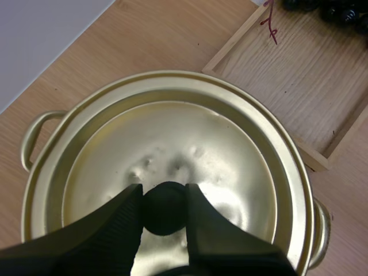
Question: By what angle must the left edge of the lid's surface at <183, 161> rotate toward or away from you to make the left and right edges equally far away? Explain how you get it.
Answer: Normal (right, down, forward): [-0.03, -0.13, -0.99]
Result: Turn it toward me by 2 degrees

